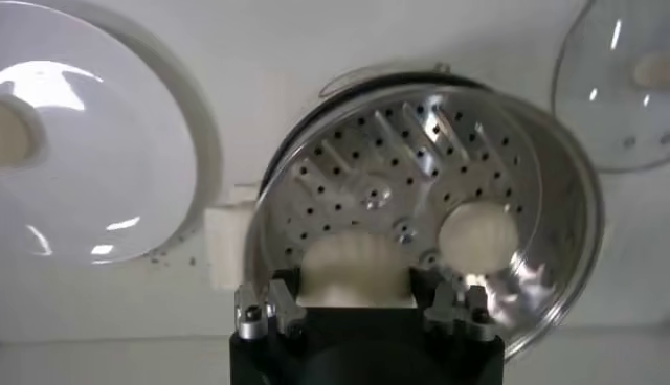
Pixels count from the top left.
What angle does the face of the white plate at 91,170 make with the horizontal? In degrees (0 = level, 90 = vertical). 2 degrees
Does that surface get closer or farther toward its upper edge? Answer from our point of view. closer
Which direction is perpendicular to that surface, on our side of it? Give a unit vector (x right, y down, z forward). (0.05, 0.41, -0.91)
